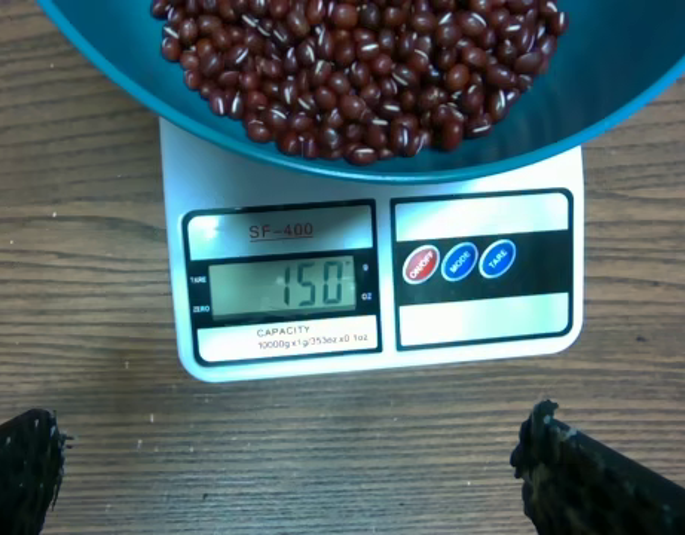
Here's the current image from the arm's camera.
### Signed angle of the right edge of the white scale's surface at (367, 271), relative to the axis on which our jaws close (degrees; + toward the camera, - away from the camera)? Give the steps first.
Normal (right, down, forward): (0.15, 0.10, -0.98)
Line between the fingertips: (1.00, 0.01, 0.09)
Result: -3

